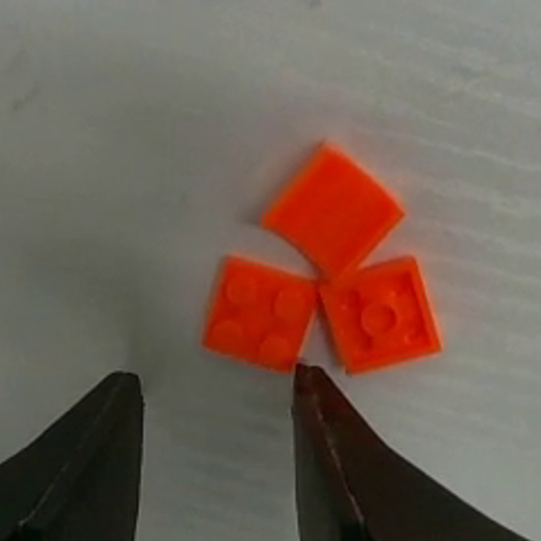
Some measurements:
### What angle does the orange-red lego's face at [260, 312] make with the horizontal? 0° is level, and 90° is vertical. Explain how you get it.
Normal (right, down, forward): (-0.09, 0.26, -0.96)
Up: (-0.07, 0.27, -0.96)
Result: 1 degree

